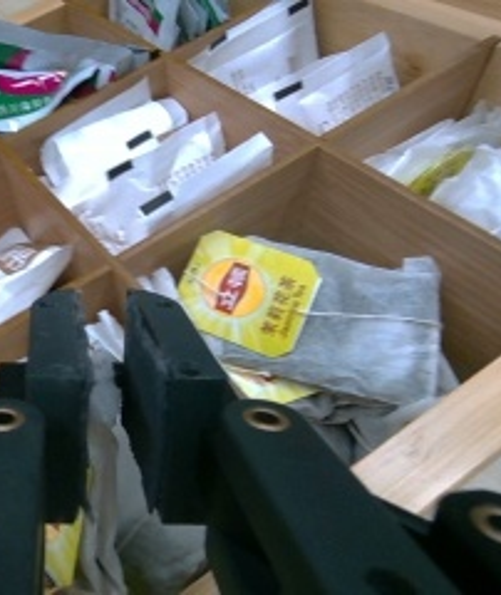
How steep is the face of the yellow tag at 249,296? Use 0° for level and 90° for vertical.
18°
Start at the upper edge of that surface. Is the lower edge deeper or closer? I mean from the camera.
closer
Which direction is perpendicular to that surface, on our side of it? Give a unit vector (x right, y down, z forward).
x=0.13, y=-0.32, z=-0.94
